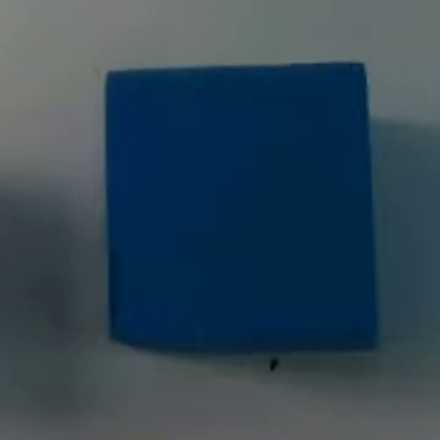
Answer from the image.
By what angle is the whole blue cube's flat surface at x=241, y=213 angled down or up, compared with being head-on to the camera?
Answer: up by 9 degrees
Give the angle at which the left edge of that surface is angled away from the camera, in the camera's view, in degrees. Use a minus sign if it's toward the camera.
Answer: 4
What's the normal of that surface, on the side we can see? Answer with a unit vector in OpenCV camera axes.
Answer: x=-0.08, y=-0.16, z=-0.98
